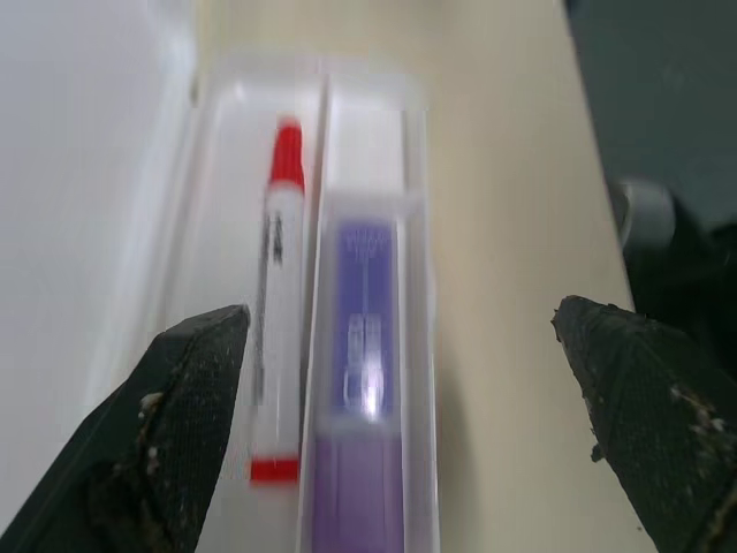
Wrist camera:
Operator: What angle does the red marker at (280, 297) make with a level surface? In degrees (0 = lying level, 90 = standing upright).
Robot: 3 deg.
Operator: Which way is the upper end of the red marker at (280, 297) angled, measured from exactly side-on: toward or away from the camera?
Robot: Away.
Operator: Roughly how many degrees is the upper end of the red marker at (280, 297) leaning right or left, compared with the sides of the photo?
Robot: 3 deg right.
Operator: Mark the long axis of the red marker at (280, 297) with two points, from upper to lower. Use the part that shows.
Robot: (290, 116) and (271, 485)
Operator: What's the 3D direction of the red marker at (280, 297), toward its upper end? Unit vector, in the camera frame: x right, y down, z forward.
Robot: [-0.01, -0.95, 0.32]
